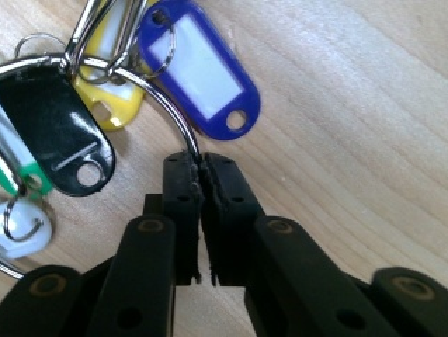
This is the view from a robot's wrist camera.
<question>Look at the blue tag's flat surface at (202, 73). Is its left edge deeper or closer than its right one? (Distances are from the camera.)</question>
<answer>Closer.</answer>
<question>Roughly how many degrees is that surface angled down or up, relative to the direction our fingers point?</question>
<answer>5° down.</answer>
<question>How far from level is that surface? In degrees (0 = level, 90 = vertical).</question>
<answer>8°.</answer>
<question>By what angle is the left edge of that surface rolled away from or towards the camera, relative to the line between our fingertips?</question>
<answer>4° towards.</answer>
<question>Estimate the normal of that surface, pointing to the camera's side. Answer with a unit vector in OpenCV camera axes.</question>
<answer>(0.23, 0.40, -0.89)</answer>
